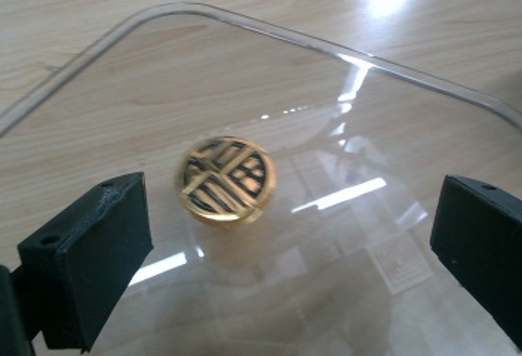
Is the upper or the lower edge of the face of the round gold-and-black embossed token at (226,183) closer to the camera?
The lower edge
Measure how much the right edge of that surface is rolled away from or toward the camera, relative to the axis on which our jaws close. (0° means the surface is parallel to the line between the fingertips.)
Away from the camera by 2 deg
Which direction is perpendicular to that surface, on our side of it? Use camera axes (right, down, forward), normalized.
(0.03, -0.51, -0.86)
